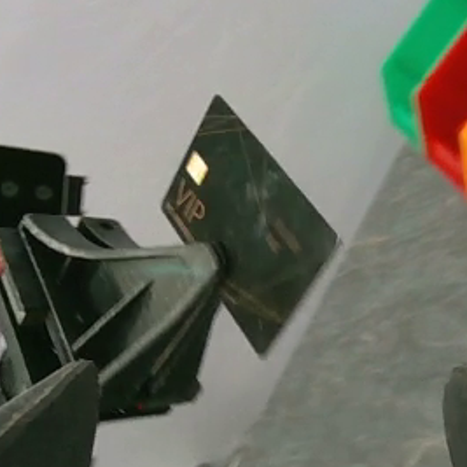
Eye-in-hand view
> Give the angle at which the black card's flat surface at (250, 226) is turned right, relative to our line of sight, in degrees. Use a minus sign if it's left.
-47
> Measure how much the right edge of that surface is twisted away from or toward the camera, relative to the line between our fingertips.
Toward by 45 degrees
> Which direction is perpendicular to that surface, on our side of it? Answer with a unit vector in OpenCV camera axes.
[-0.75, -0.05, -0.66]
